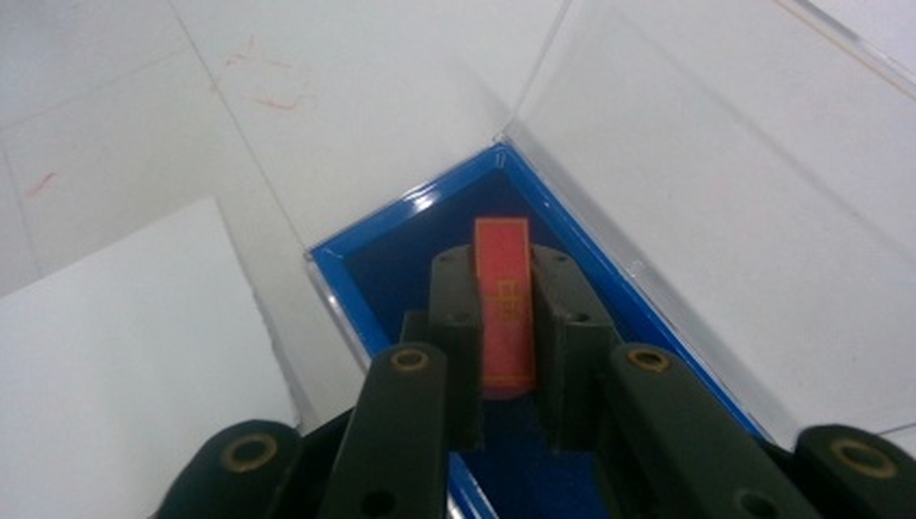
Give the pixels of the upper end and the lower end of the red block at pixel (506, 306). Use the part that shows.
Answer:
(502, 218) and (510, 398)
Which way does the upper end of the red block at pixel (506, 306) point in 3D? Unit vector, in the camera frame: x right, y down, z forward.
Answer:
x=0.00, y=-0.91, z=0.42
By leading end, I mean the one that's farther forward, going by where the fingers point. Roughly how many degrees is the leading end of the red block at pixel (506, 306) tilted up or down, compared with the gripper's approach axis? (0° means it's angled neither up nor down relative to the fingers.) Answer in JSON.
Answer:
{"direction": "up", "degrees": 47}
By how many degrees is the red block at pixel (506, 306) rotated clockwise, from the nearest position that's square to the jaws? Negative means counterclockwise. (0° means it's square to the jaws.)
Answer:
0
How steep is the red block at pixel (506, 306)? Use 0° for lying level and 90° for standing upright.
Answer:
1°
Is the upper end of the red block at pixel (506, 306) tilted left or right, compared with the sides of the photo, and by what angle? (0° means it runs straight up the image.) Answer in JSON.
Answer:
{"direction": "left", "degrees": 2}
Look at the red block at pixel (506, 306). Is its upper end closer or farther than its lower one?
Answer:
Farther
